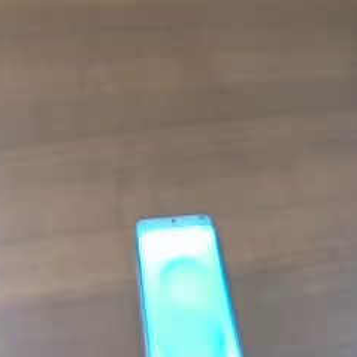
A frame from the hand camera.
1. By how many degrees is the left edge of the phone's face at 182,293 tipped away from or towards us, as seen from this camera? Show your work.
Normal (right, down, forward): (0.13, -0.44, -0.89)
Result: towards by 8°
